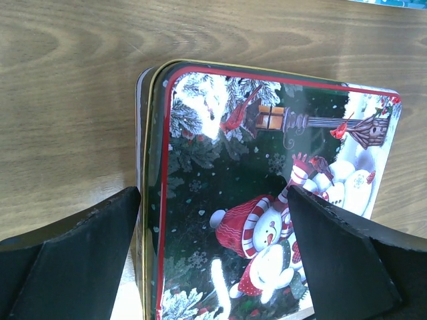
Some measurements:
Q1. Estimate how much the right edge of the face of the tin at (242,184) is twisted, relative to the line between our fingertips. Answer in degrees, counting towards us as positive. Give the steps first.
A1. Normal (right, down, forward): [0.39, 0.27, -0.88]
Line between the fingertips: [1.00, -0.01, -0.01]
Result: -24

